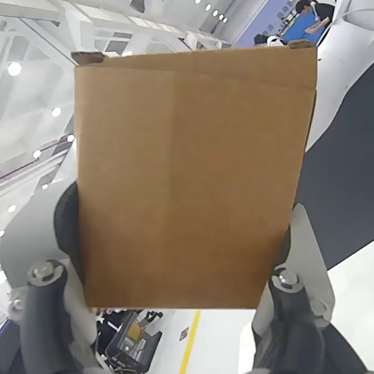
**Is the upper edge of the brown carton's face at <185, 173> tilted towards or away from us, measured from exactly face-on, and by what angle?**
5° towards us

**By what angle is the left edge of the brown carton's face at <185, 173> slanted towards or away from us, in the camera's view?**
2° towards us

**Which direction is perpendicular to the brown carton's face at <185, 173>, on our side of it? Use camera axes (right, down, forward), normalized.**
(0.04, 0.13, -0.99)

